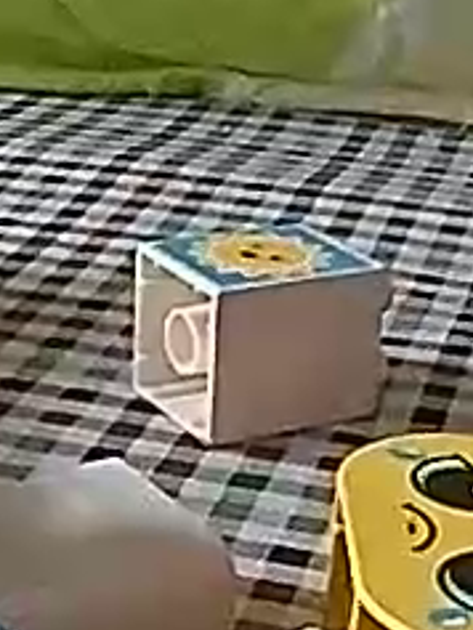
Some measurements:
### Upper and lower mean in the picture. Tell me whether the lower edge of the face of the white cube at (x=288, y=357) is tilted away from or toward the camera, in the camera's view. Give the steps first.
Normal (right, down, forward): (0.51, 0.29, -0.81)
Result: Away

